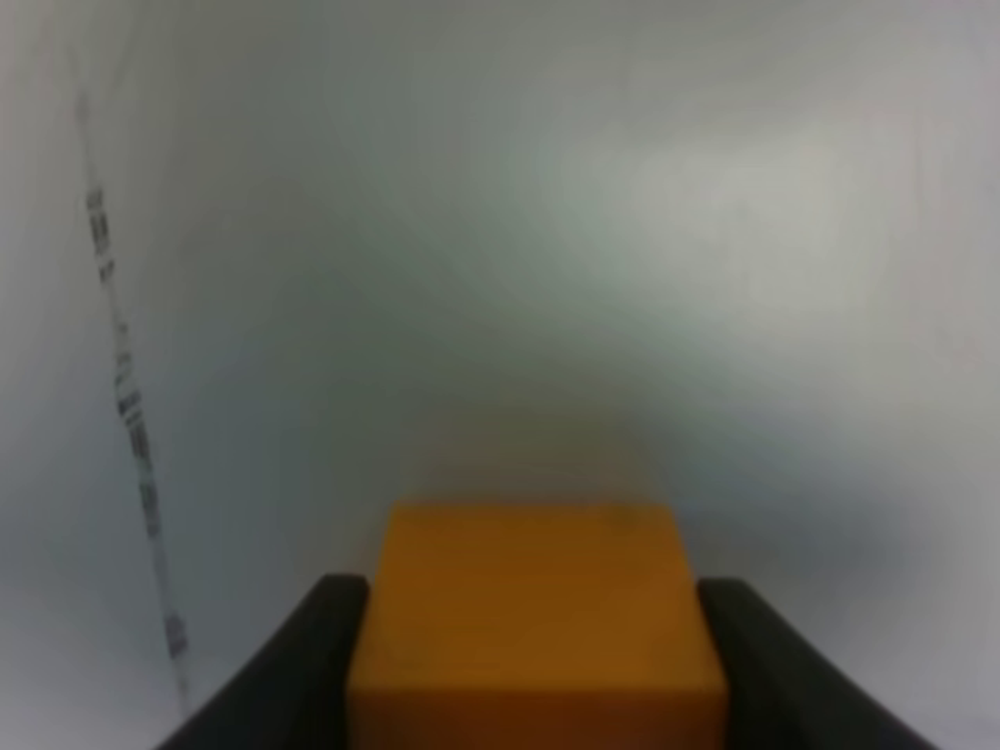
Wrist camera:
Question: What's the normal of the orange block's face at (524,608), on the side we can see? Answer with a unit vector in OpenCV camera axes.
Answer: x=0.03, y=-0.95, z=-0.32

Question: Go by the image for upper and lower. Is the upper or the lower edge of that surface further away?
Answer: upper

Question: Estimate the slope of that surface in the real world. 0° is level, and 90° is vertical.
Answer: 89°

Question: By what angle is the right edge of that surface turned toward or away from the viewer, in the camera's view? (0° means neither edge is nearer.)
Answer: away by 4°

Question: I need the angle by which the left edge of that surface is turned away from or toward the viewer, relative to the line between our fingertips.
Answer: toward by 2°

